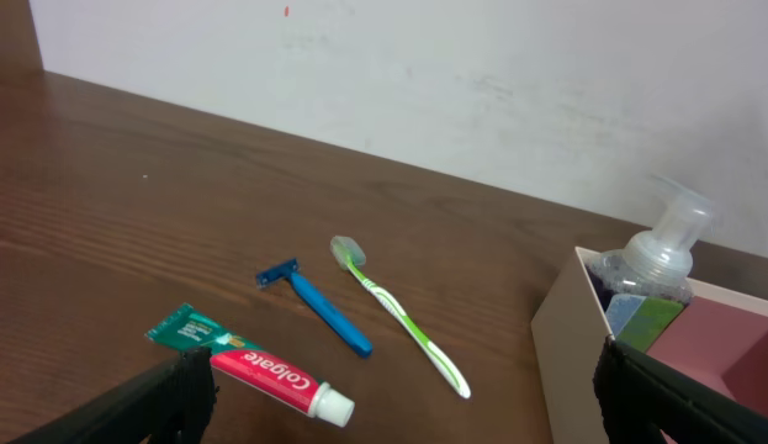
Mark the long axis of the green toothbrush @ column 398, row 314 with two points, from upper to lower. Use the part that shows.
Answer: column 332, row 239 and column 471, row 394
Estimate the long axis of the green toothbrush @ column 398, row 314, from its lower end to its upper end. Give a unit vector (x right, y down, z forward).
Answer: (-0.58, -0.54, 0.61)
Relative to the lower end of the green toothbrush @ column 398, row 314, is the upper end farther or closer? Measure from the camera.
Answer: Farther
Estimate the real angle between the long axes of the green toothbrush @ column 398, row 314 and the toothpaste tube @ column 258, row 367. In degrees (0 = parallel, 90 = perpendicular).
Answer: 27 degrees
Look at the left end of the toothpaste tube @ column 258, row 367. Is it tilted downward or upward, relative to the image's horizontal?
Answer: Upward
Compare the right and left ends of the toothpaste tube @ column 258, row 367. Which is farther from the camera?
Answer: The left end
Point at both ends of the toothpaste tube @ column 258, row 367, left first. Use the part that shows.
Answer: column 162, row 312 and column 348, row 418
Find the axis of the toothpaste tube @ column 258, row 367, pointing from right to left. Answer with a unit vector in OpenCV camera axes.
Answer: (-0.88, -0.34, 0.32)
